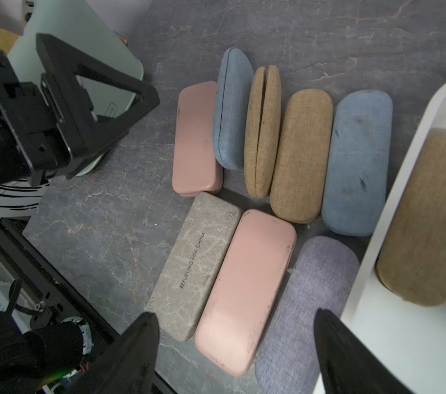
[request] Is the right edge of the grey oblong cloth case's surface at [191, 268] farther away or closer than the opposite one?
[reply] closer
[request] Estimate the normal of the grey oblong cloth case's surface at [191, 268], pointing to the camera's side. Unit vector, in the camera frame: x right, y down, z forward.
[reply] [-0.34, -0.25, -0.91]
